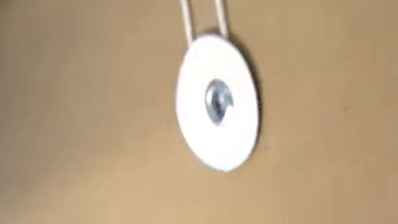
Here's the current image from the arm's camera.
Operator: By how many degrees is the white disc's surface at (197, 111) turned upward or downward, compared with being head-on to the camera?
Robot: downward by 3 degrees
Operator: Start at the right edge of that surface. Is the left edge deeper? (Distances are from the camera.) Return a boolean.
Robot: true
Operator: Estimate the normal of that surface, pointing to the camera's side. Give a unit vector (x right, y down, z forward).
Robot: [-0.79, 0.03, -0.61]
